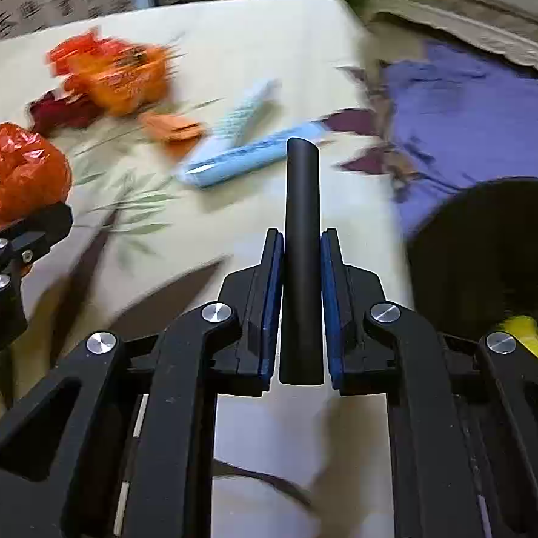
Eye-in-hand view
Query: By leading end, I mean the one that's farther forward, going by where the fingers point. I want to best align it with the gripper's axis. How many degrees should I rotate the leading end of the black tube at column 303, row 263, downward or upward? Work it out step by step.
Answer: Ends: upper column 305, row 139; lower column 301, row 385
Axis, lower to upper (right, down, forward): [0.06, -0.94, 0.34]
Fingers: [0.08, -0.55, 0.83]
Result: Turn it 37 degrees down
